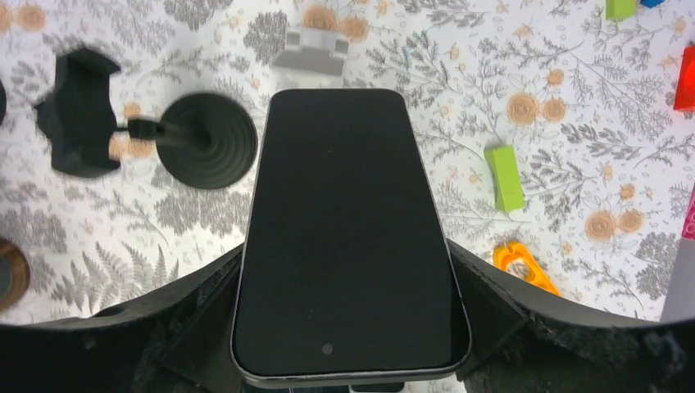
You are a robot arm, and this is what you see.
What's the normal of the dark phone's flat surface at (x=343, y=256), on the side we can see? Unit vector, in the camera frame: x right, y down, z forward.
(0.02, -0.66, -0.75)
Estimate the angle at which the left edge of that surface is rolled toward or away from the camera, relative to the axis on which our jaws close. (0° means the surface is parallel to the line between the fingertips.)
2 deg toward the camera
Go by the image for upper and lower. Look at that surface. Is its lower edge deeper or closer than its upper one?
closer
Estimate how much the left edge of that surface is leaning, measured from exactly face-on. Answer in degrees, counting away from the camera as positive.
0
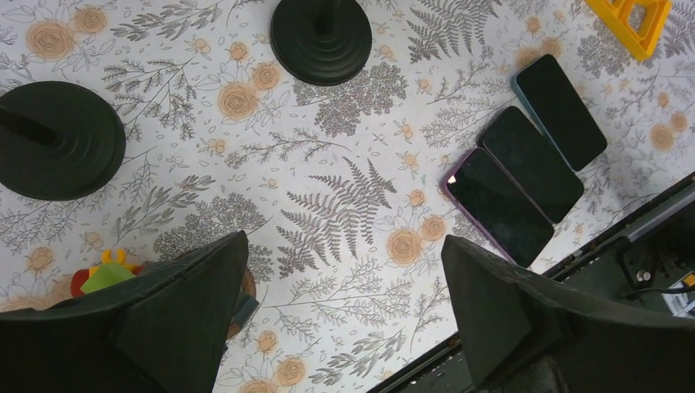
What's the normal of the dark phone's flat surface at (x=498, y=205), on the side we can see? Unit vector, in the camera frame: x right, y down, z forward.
(0.21, -0.08, -0.97)
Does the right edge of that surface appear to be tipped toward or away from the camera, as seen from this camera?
away from the camera
